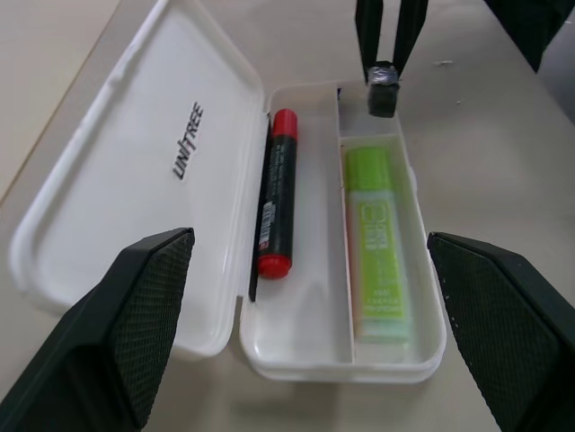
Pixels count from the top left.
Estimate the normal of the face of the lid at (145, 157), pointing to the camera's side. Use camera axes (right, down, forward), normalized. x=0.87, y=-0.27, z=-0.42
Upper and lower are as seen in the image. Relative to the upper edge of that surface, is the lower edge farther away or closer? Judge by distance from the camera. closer
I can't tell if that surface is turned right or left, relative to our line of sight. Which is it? right
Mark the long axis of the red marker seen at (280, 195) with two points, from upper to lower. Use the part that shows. (287, 109) and (273, 278)
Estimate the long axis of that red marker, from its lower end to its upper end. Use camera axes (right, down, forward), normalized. x=0.05, y=-0.81, z=0.59
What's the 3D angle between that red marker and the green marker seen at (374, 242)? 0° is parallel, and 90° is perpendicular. 1°
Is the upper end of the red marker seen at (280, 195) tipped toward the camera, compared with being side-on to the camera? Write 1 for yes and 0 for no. 0
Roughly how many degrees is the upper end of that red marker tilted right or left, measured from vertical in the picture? right by 5°
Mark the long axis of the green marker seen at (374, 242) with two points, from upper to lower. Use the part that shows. (366, 146) and (382, 342)
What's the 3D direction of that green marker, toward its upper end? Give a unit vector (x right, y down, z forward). x=0.07, y=-0.82, z=0.57
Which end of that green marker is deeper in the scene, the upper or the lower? upper
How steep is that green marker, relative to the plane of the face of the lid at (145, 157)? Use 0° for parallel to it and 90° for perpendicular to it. 2°
